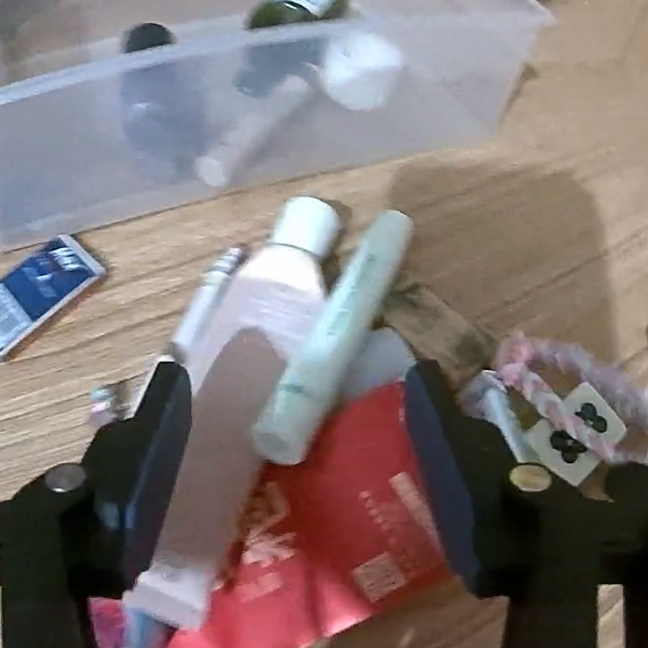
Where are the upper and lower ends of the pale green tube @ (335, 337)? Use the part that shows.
(399, 212) and (269, 460)

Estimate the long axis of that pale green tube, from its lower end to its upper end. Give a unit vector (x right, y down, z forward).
x=0.37, y=-0.66, z=0.65

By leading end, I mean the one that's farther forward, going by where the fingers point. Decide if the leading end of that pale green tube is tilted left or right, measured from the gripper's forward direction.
Right

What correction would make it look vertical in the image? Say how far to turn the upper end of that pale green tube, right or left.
Turn it left by 28 degrees

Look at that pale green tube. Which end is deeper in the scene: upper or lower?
Upper

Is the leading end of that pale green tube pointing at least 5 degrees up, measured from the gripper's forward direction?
Yes

